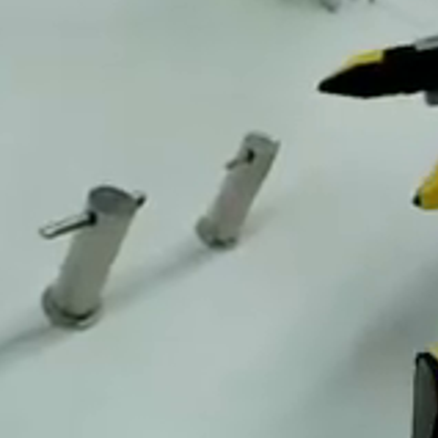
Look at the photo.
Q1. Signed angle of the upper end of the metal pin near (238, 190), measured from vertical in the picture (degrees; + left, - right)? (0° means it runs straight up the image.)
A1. -25

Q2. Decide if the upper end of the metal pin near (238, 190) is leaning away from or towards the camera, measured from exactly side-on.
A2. Towards.

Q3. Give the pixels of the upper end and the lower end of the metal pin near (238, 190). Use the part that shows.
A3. (264, 134) and (211, 246)

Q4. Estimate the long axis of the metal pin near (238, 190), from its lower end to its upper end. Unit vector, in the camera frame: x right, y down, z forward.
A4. [0.36, -0.75, -0.56]

